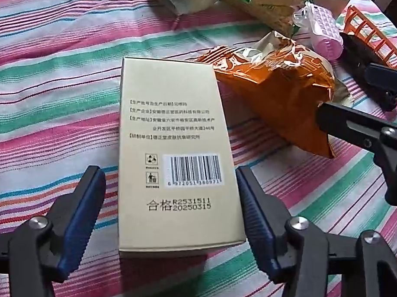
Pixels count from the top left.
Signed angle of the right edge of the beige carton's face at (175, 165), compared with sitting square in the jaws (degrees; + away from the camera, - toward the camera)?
8
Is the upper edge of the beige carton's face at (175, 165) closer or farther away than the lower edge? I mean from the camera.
Farther away
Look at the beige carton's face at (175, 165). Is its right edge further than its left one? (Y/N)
Y
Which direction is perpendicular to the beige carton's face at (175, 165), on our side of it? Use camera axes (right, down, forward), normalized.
[0.25, -0.45, -0.86]
